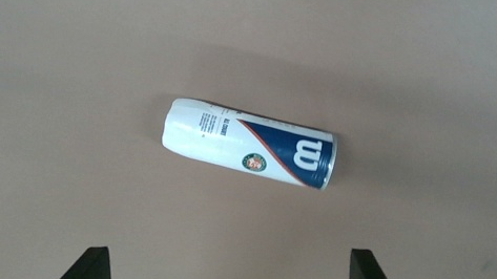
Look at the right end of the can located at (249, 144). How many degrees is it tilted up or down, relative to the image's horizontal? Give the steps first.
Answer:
Ends: right (333, 168); left (165, 120)
Result: 16 deg down.
